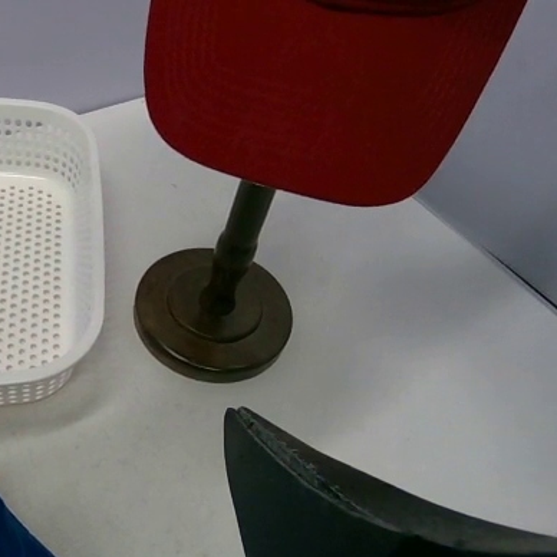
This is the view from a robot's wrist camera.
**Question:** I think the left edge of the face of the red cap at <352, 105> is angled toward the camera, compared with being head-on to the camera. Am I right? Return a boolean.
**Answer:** True

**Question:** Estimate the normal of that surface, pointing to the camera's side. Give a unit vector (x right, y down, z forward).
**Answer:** (0.13, 0.30, -0.95)

